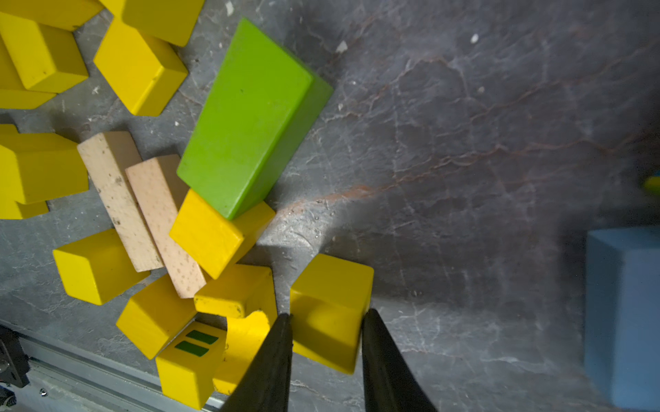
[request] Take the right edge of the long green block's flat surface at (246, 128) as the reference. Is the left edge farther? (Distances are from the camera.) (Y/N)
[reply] Y
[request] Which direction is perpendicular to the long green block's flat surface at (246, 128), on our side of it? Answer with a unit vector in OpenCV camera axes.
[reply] x=-0.25, y=0.30, z=-0.92
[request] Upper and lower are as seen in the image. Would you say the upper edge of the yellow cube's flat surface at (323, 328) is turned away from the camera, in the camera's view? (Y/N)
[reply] N
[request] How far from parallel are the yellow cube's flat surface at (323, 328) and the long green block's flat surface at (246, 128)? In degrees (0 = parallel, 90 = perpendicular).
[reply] 8°
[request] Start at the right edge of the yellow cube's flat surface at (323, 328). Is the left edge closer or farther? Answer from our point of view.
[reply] Farther
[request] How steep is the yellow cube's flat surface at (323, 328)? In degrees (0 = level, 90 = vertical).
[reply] 9°
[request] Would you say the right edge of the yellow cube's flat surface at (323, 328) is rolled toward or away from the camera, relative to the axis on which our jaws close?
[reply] Toward the camera
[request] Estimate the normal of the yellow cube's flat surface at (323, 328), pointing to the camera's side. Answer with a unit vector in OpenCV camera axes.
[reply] x=-0.28, y=0.16, z=-0.95
